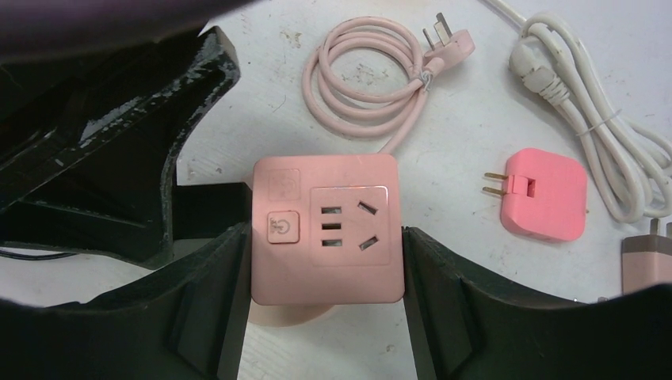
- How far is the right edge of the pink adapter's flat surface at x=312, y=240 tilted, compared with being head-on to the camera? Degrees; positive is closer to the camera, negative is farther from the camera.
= 6
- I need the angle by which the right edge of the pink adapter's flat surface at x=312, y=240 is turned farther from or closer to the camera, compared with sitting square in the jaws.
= Closer to the camera by 3°
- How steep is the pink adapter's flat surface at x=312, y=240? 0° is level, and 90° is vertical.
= 7°
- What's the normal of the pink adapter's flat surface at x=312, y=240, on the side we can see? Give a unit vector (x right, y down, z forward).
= (-0.03, -0.21, -0.98)
